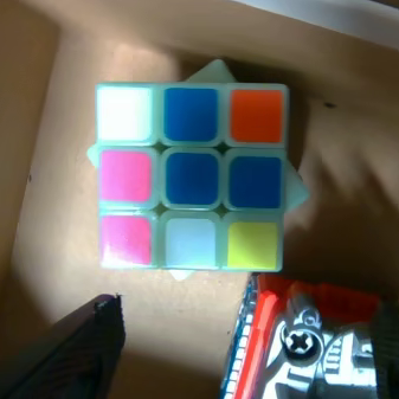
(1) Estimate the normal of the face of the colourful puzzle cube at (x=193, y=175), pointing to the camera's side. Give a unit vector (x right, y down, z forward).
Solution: (-0.13, 0.13, -0.98)
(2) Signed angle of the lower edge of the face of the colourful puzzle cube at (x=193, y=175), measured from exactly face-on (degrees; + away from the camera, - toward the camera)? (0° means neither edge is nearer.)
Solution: 4
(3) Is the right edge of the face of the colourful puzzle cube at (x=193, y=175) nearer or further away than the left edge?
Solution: nearer
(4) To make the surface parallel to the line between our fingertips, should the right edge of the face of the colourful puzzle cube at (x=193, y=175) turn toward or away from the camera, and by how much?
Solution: turn it away from the camera by 1 degree
